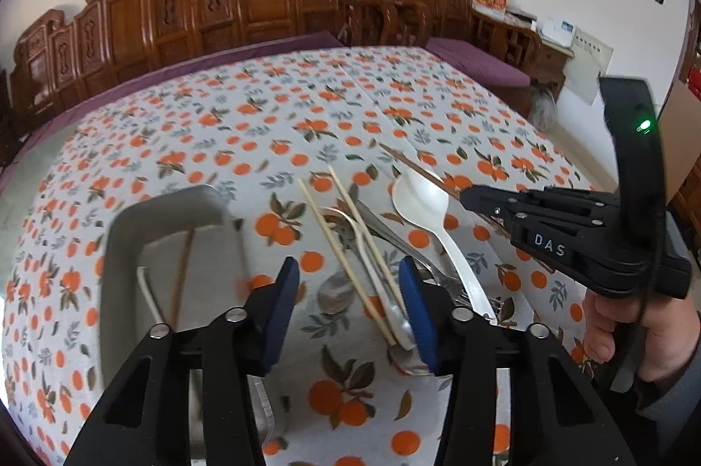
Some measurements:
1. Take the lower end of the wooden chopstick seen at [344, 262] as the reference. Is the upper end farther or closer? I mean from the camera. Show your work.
Ends: upper [298, 177]; lower [393, 345]
Axis, lower to upper (right, down, forward): x=-0.46, y=-0.76, z=0.47
Result: farther
